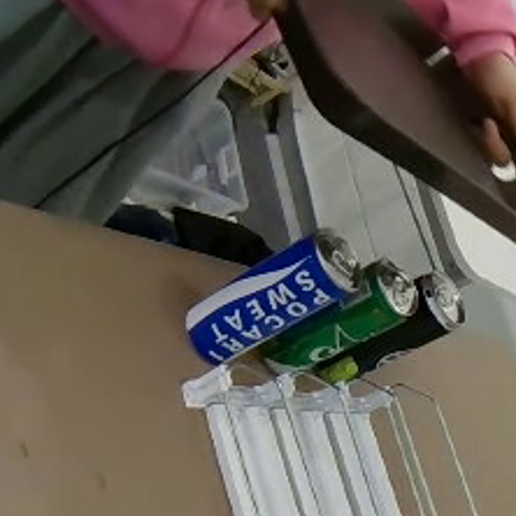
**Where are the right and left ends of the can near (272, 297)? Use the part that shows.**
(354, 257) and (191, 340)

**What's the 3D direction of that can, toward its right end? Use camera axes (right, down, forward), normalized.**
[0.78, -0.40, -0.48]

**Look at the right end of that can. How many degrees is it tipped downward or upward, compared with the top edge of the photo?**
up by 27°

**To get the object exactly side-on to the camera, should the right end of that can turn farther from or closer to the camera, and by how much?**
turn it farther from the camera by 29°

